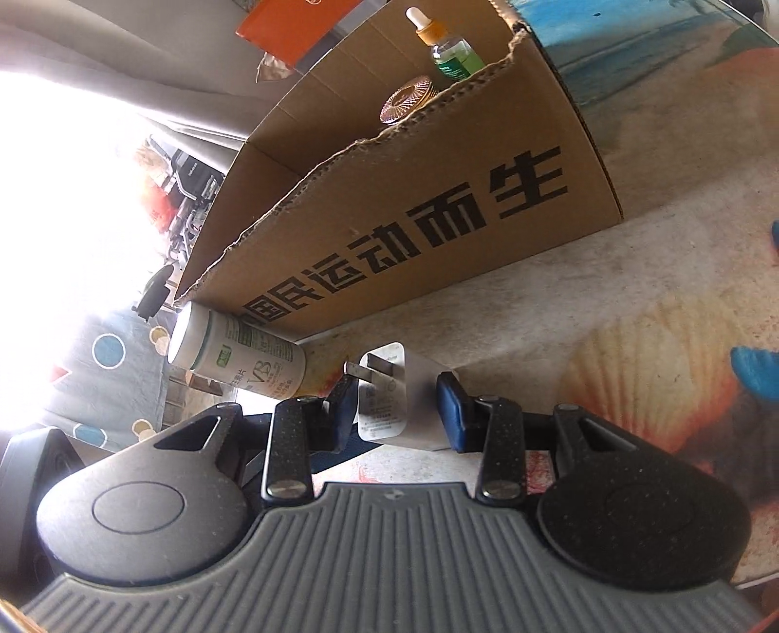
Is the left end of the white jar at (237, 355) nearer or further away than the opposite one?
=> nearer
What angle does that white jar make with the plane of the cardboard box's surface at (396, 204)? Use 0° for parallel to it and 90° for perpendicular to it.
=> 5°
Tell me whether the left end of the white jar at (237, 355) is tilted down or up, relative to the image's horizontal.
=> up
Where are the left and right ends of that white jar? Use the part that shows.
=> (173, 329) and (302, 379)
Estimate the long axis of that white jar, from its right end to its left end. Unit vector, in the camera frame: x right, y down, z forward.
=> (-0.70, -0.37, -0.61)
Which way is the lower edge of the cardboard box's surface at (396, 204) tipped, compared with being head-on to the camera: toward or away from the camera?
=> away from the camera
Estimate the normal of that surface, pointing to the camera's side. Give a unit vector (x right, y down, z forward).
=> (-0.03, 0.92, -0.39)
